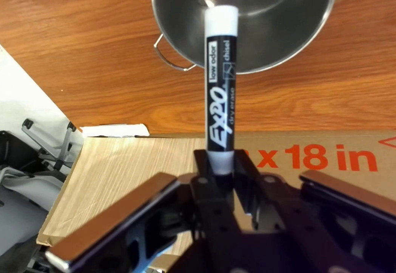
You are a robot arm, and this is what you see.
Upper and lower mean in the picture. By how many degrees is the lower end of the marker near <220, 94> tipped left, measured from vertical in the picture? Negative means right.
1
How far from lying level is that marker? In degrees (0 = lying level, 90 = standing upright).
39 degrees
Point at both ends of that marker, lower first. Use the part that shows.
<219, 174> and <221, 5>
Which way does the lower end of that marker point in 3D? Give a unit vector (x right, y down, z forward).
x=0.01, y=0.98, z=0.22
